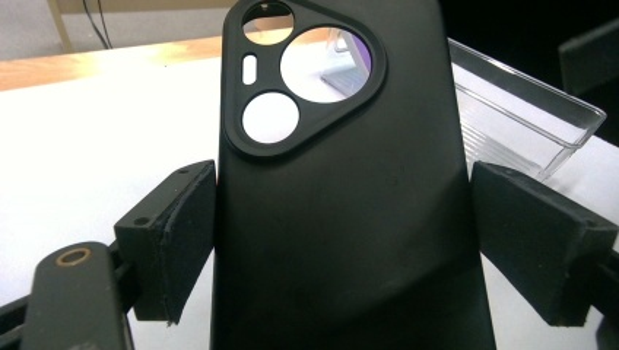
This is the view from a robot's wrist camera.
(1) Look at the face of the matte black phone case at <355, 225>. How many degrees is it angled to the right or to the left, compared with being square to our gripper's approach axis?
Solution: 3° left.
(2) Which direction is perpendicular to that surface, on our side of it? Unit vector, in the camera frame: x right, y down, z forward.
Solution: (-0.05, -0.21, -0.98)
